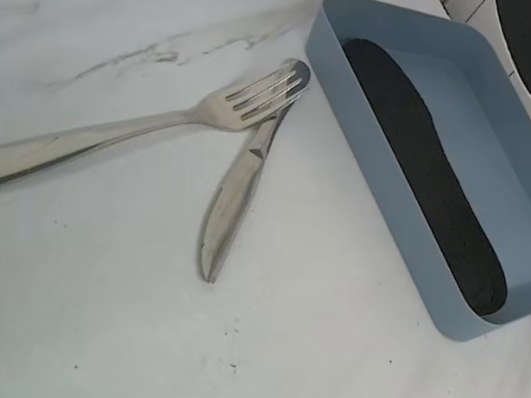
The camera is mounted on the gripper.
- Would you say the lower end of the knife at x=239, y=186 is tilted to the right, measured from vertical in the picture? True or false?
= False.
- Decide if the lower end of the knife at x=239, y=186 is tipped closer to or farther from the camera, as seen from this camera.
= Closer.
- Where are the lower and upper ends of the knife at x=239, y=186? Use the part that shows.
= x=196, y=278 and x=280, y=97
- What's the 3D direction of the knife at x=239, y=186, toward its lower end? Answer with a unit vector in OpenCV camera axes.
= x=-0.29, y=0.72, z=-0.63
